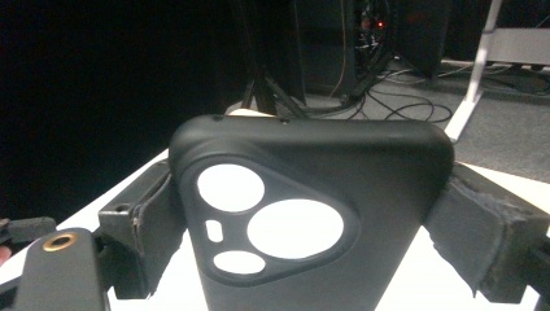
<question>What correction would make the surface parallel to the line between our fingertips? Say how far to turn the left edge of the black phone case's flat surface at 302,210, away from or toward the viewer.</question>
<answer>Turn it away from the viewer by 1 deg</answer>
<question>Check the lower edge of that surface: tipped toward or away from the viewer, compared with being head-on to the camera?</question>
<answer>Away</answer>
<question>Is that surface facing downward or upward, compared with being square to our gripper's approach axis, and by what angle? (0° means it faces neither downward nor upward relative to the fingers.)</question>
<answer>Down by 12 deg</answer>
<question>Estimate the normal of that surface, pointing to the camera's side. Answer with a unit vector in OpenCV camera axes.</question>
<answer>(0.02, 0.49, -0.87)</answer>
